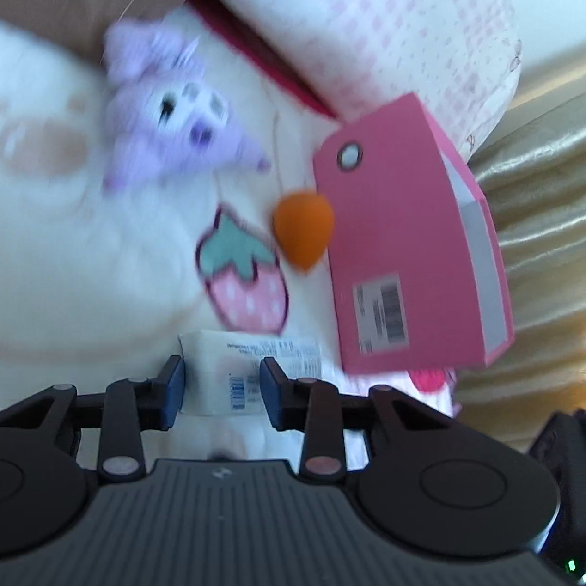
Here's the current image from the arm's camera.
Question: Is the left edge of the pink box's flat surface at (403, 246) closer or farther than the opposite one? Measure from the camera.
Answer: farther

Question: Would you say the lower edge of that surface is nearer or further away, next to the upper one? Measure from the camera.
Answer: nearer

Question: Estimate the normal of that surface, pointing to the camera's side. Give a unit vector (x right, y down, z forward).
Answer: x=-0.66, y=-0.08, z=-0.75

